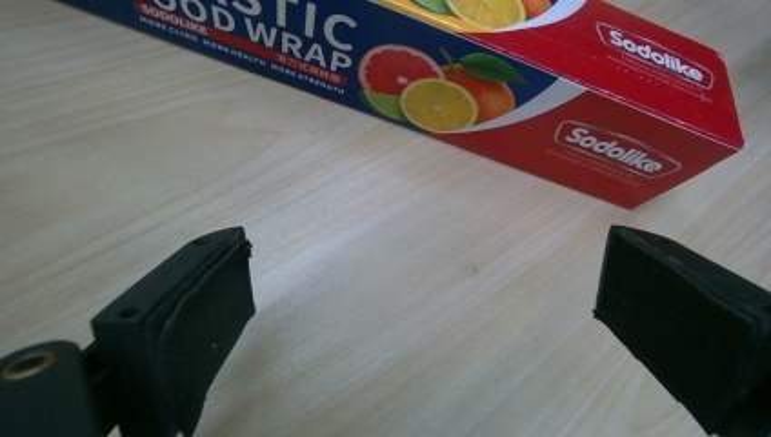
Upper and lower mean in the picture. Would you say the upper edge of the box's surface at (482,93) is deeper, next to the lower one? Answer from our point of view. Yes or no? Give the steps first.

Normal (right, down, forward): x=-0.23, y=0.83, z=-0.51
Result: no

